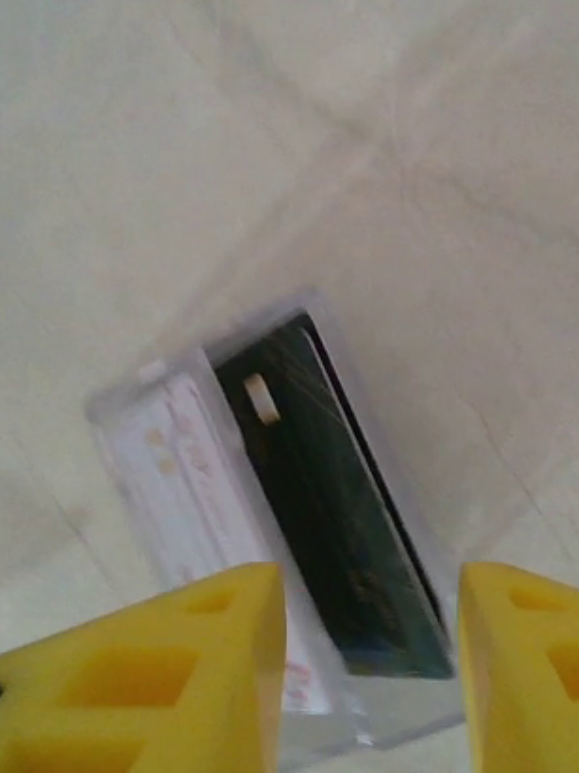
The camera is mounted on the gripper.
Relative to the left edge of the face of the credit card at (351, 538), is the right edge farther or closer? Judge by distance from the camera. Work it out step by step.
Normal (right, down, forward): [-0.56, 0.21, -0.80]
Result: Closer

